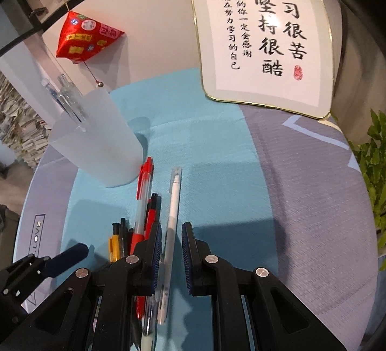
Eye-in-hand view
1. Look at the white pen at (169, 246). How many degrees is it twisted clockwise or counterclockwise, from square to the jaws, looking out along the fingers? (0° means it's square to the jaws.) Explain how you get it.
Ends: upper (177, 166); lower (161, 324)
Axis, lower to upper (right, down, forward): (0.03, -0.86, 0.51)
Fingers: (-0.13, -0.20, 0.97)
Result: clockwise by 7 degrees
